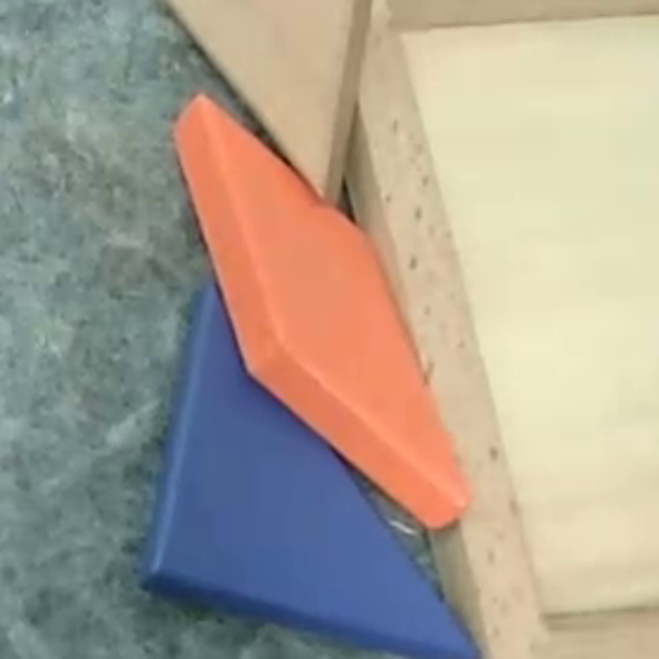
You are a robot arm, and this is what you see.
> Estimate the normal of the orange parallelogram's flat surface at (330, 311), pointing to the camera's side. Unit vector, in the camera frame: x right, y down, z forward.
[0.67, -0.52, -0.53]
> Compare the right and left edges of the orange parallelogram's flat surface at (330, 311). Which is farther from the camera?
the right edge
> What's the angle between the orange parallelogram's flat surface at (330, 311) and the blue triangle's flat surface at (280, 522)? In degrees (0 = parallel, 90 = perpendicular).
20 degrees
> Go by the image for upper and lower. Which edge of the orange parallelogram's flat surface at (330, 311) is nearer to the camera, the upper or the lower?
the lower edge
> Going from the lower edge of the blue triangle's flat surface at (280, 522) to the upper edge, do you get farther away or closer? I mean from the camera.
farther away
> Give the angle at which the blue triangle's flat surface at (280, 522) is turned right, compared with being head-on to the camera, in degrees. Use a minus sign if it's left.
27
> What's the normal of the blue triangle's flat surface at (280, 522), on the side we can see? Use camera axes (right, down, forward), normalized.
[0.47, -0.39, -0.79]
